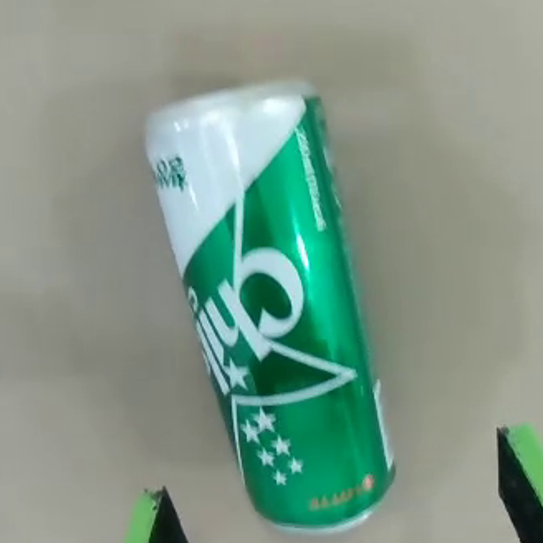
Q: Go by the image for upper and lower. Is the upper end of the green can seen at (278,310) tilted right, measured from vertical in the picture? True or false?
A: false
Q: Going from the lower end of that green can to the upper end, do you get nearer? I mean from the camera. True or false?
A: true
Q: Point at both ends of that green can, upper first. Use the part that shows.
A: (225,89) and (334,530)
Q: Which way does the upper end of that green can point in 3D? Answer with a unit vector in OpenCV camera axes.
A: [-0.23, -0.94, -0.25]
